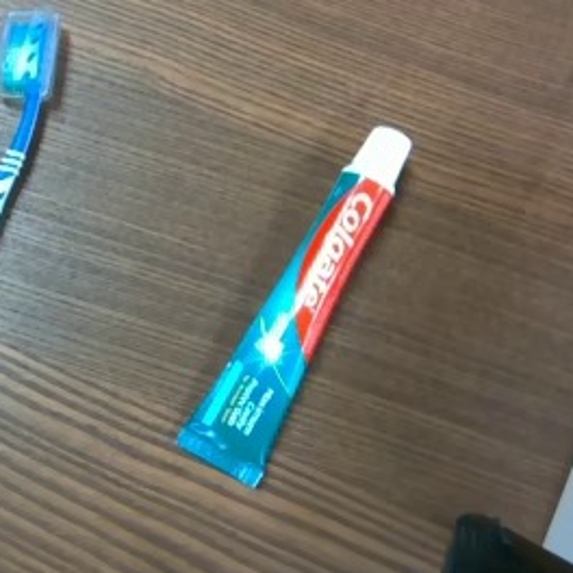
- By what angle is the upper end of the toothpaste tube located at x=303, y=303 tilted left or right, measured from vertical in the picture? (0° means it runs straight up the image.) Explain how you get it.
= Ends: upper x=392, y=128; lower x=217, y=468
Result: right by 27 degrees
